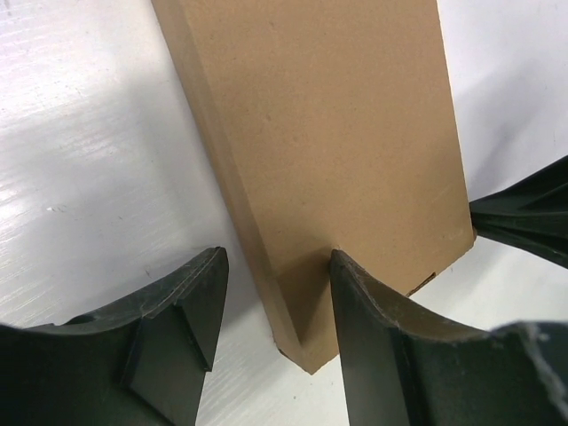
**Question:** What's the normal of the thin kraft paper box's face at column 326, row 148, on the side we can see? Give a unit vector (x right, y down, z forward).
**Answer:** x=0.49, y=0.11, z=-0.86

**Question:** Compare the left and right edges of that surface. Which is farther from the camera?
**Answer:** Right

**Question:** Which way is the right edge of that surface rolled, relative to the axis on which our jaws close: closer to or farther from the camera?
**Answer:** Farther

